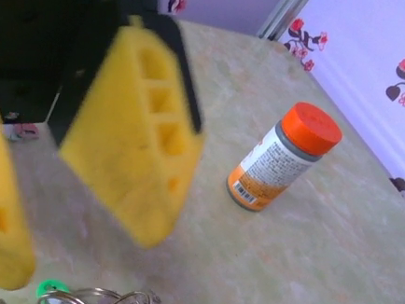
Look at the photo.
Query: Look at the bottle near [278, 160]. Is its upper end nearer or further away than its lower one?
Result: nearer
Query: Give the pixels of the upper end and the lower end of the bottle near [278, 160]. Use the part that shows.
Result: [325, 112] and [237, 203]
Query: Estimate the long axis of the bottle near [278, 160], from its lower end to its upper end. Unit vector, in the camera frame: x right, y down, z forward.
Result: (0.49, -0.69, -0.53)
